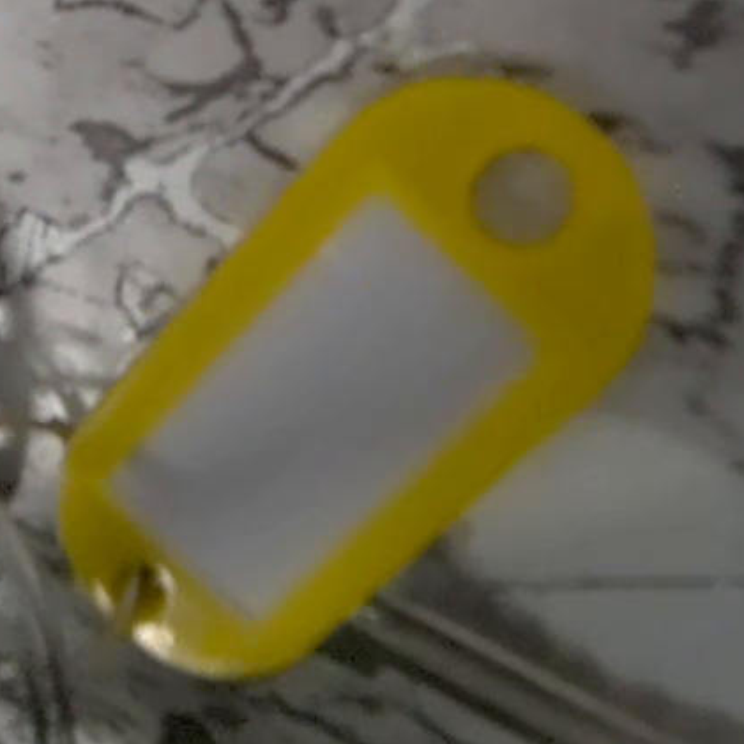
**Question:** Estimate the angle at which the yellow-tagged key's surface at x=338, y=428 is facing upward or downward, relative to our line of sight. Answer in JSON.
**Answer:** {"direction": "down", "degrees": 25}

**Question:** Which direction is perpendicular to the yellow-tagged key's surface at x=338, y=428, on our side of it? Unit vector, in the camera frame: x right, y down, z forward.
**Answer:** (-0.11, 0.39, -0.92)

